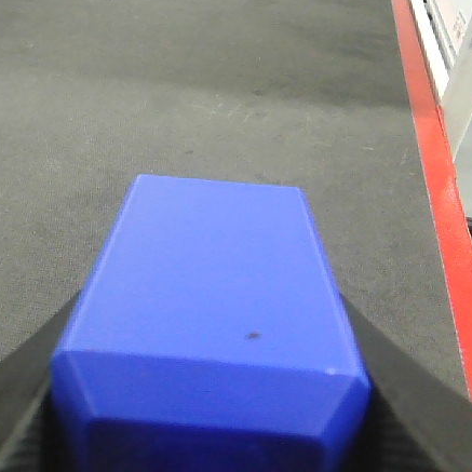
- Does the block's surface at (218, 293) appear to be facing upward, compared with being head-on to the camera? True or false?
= true
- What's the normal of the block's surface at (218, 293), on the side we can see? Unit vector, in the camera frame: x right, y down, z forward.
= x=0.09, y=-0.88, z=-0.47
